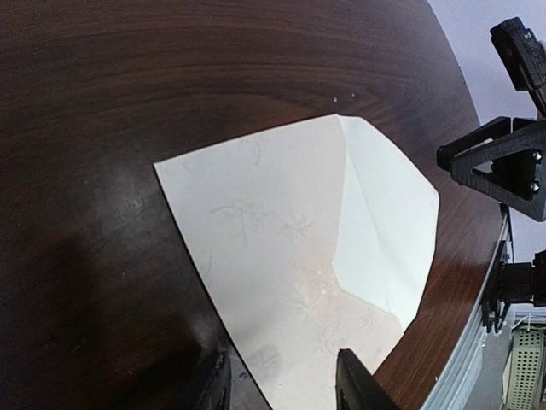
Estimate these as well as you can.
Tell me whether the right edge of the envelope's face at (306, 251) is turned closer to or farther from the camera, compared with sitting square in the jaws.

farther from the camera

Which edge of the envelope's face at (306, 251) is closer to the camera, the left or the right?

the left edge

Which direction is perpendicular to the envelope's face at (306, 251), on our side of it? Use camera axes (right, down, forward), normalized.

x=0.57, y=-0.13, z=-0.81

